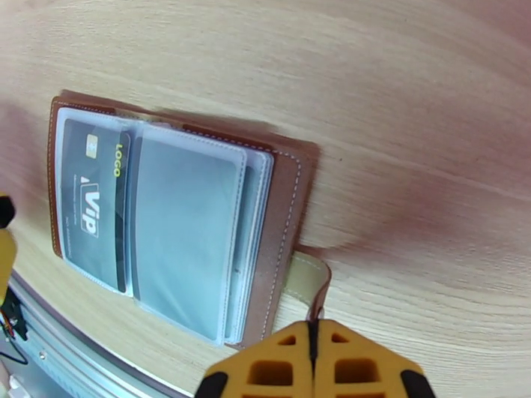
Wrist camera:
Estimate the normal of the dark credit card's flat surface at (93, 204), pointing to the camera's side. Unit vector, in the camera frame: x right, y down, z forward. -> [-0.23, 0.25, -0.94]
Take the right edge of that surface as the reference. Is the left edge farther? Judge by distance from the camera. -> yes
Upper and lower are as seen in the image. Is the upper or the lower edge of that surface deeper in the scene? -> lower
